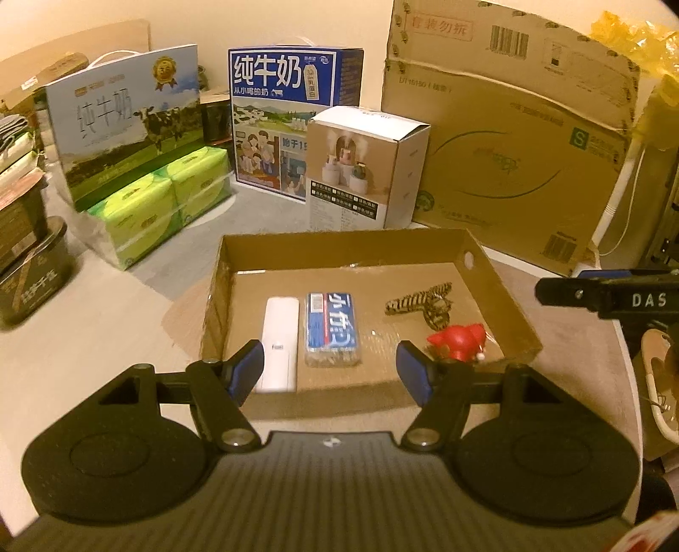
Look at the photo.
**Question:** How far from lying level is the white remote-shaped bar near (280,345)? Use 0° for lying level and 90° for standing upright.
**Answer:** 4 deg.

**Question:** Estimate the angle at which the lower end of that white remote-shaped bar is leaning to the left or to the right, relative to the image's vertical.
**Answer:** Left by 3 deg.

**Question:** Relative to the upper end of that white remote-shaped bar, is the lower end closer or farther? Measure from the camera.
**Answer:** Closer.

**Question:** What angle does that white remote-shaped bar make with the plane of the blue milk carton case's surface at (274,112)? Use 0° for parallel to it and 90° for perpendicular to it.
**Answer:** 58 deg.

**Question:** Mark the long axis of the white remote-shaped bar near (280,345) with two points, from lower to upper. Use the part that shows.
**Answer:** (278,394) and (283,296)

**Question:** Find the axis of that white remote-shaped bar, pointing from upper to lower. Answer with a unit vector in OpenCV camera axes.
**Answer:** x=0.09, y=0.62, z=-0.78

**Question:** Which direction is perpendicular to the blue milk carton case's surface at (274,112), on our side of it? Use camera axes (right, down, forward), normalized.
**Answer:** x=-0.45, y=0.58, z=-0.68

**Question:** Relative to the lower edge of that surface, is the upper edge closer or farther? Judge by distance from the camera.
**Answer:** Closer.

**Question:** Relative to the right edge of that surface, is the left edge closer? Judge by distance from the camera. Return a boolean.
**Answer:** False

